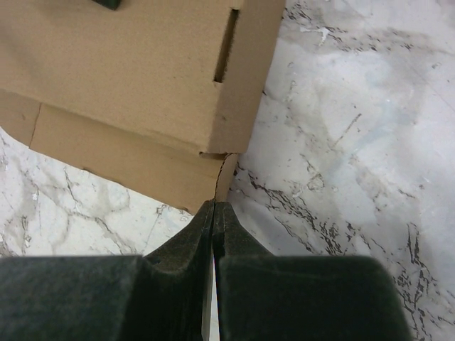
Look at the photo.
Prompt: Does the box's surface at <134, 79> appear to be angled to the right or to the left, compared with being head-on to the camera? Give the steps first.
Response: Normal (right, down, forward): (-0.35, 0.07, -0.93)
Result: left

